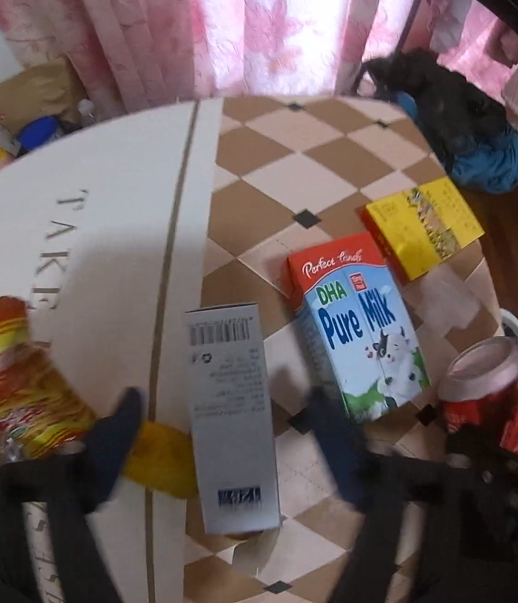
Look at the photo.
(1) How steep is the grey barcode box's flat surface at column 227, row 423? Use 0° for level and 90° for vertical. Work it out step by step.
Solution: Normal (right, down, forward): (0.07, -0.25, -0.97)
Up: (0.07, -0.26, -0.96)
Result: 1°
